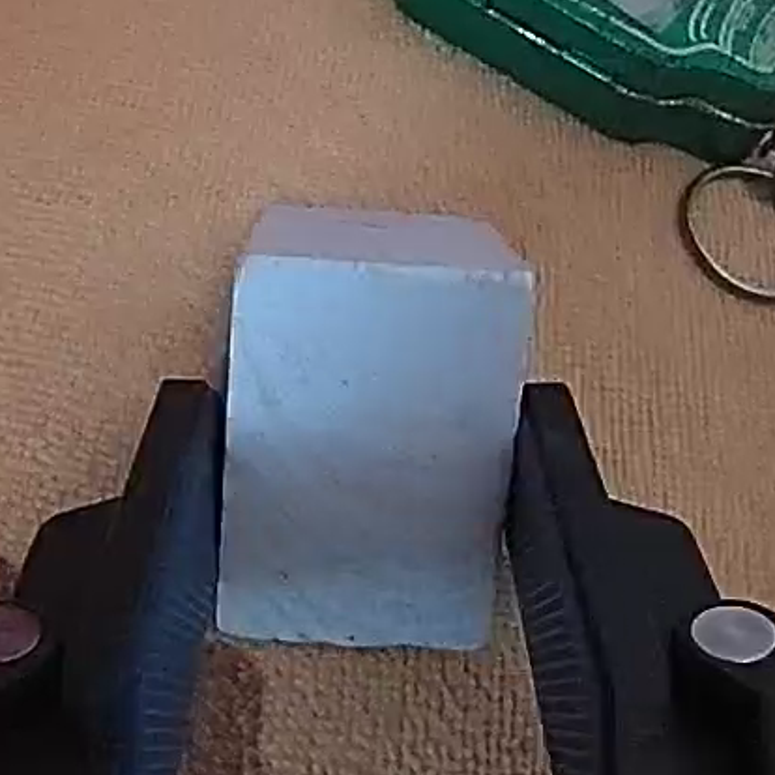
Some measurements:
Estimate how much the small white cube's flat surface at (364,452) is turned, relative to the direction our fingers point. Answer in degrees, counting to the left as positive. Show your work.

Normal (right, down, forward): (0.04, 0.30, -0.95)
Fingers: (-0.04, -0.48, 0.88)
Result: 0

